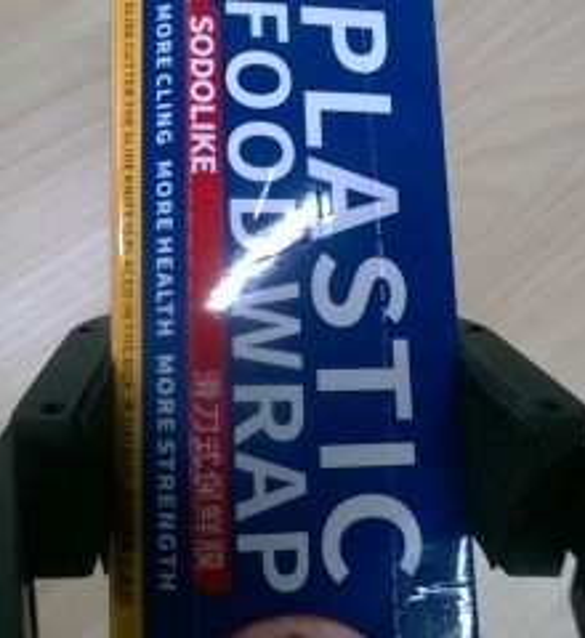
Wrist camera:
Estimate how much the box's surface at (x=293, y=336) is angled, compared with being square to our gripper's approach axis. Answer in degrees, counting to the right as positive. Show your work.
Normal (right, down, forward): (0.19, -0.16, -0.97)
Fingers: (-0.11, -0.32, 0.94)
Result: 5
